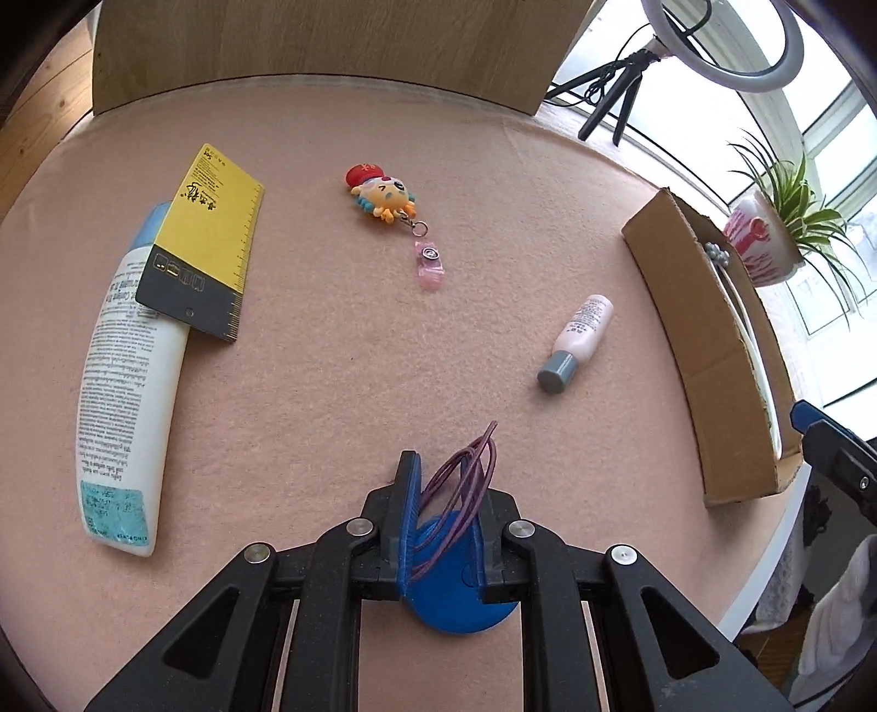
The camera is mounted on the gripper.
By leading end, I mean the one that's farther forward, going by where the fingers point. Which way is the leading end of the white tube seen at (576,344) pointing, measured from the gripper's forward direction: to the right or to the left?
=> Right.
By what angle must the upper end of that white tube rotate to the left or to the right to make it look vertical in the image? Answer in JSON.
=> {"turn": "left", "degrees": 33}
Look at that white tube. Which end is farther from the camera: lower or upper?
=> The upper end.
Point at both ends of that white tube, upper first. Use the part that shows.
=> (605,297) and (545,390)
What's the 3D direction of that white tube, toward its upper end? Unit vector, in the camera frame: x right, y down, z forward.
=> [0.64, -0.63, 0.44]
